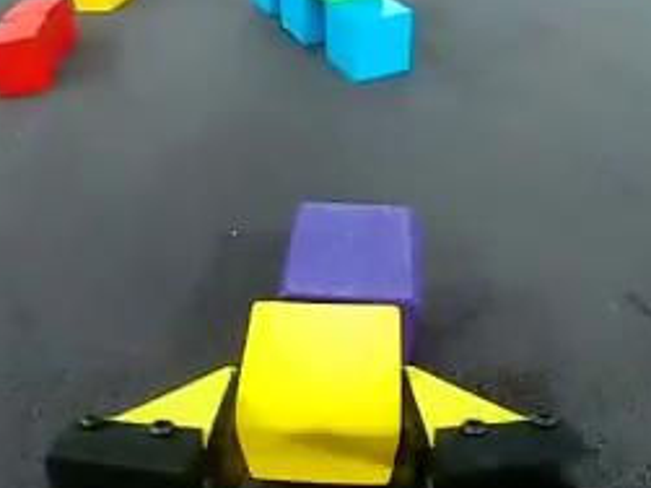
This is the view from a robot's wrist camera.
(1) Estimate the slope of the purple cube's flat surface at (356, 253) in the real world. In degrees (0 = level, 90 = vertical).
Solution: 1 degree
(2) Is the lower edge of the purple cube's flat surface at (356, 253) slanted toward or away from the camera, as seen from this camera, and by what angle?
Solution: 42 degrees toward
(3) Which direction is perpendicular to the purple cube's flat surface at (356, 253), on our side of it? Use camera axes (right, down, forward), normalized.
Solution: (-0.01, -0.69, -0.73)
